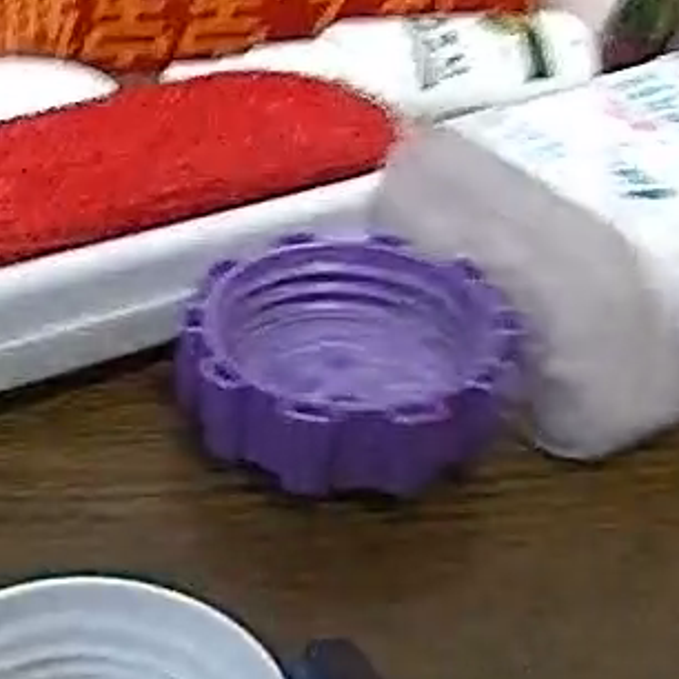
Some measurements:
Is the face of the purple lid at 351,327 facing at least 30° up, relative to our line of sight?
yes
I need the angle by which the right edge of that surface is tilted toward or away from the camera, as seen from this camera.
away from the camera by 5°
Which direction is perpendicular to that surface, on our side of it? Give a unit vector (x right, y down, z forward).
(0.06, -0.78, -0.62)
